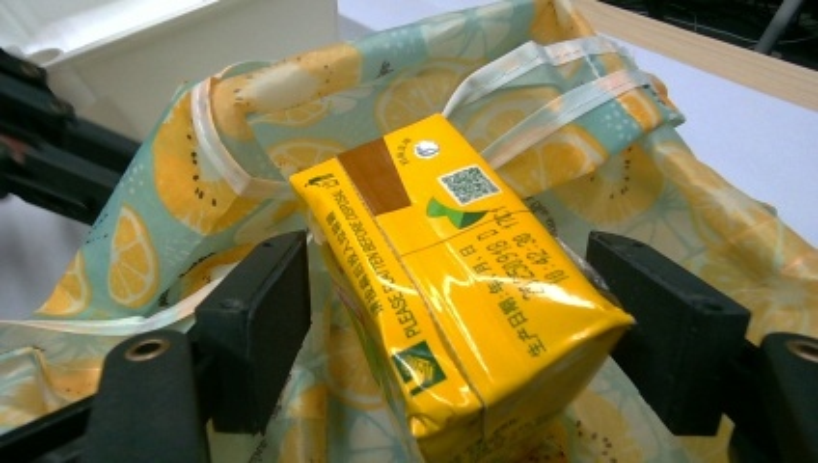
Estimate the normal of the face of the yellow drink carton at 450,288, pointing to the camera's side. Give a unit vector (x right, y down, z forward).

(-0.05, -0.52, -0.85)

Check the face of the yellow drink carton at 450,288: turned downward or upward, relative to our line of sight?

Upward

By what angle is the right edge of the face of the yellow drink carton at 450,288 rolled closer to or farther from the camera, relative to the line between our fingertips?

Closer to the camera by 4 degrees

